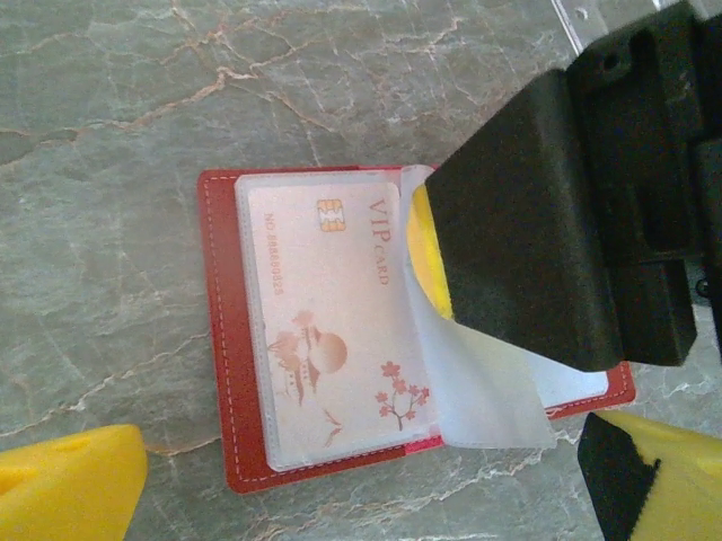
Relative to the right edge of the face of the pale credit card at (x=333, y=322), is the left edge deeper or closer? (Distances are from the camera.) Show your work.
Normal (right, down, forward): (0.30, -0.20, -0.93)
Result: Closer.
